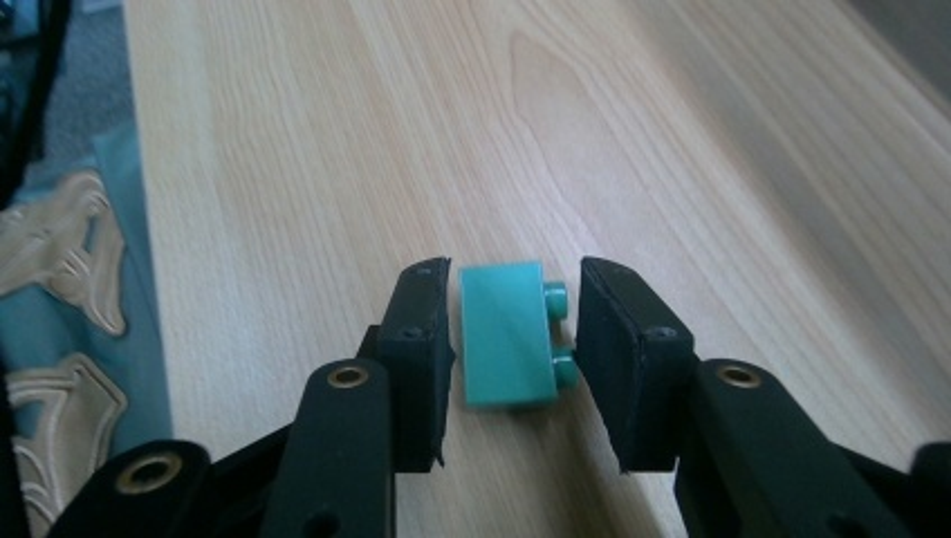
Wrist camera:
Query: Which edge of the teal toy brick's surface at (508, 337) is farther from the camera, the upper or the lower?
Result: the upper edge
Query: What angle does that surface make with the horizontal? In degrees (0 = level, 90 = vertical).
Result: 6 degrees
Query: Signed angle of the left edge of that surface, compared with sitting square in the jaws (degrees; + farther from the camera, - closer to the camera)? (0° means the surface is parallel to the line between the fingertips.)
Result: 7
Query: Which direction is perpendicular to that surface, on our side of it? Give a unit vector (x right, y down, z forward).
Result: x=-0.11, y=-0.29, z=-0.95
